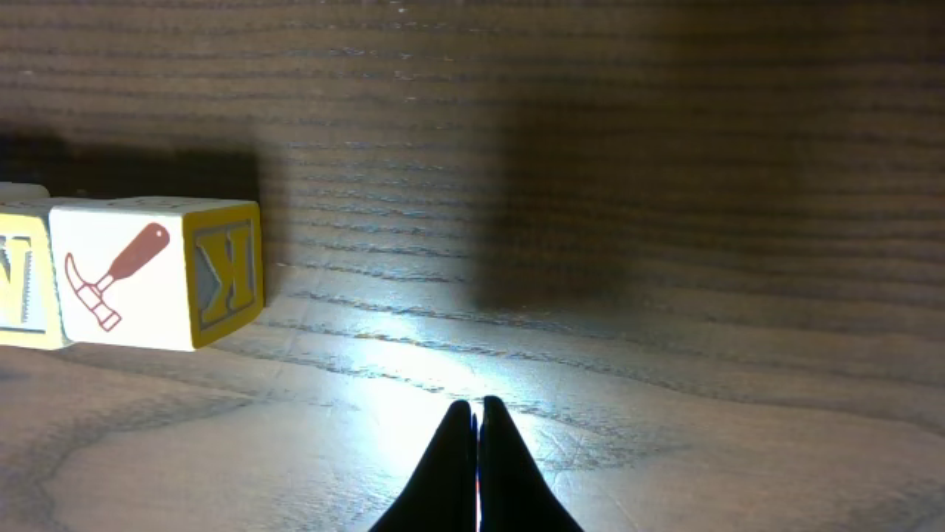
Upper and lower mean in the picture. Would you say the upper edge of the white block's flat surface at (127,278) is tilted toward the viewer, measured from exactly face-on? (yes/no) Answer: yes
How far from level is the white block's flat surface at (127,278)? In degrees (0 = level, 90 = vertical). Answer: 3 degrees
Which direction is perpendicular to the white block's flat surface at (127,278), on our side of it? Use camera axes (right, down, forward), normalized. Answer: (-0.07, 0.18, -0.98)
